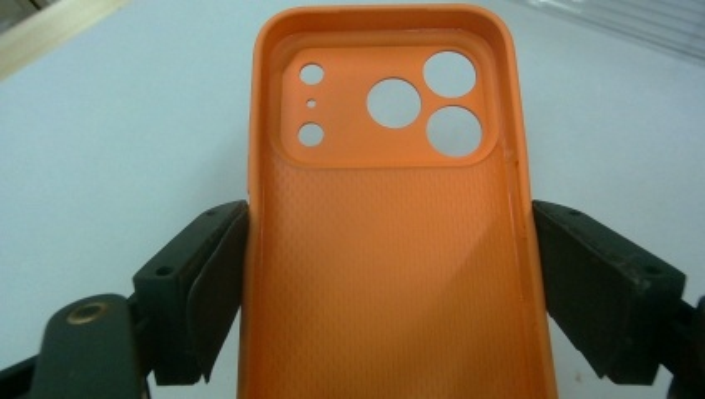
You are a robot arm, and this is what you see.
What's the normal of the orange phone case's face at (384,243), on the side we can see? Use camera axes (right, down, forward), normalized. (-0.02, -0.21, -0.98)
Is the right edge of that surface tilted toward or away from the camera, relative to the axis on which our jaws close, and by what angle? 1° toward
